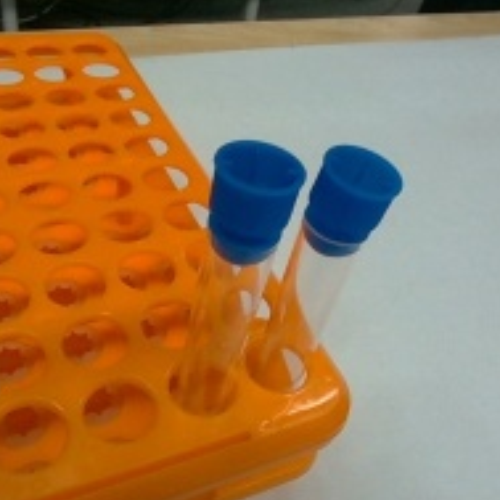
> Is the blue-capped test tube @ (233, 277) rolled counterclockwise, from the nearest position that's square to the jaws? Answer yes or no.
no
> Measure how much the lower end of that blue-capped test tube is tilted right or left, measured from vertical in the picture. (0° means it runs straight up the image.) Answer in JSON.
{"direction": "left", "degrees": 16}
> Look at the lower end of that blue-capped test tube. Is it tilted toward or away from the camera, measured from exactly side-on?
away
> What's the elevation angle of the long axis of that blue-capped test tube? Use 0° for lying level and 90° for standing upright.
86 degrees
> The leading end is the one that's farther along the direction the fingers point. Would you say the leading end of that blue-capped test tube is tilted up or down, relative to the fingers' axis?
down
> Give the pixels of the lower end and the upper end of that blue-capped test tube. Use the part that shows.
(195, 413) and (271, 144)
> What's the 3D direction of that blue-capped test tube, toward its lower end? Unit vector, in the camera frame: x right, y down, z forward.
[-0.20, 0.68, 0.71]
